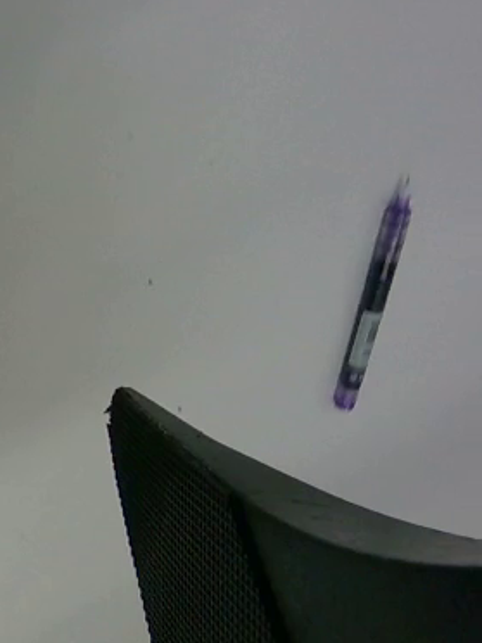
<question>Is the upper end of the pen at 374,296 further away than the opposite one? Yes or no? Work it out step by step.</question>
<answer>Ends: upper 407,177; lower 342,409
Axis, lower to upper (right, down, forward): (0.15, -0.89, -0.42)
Result: no</answer>
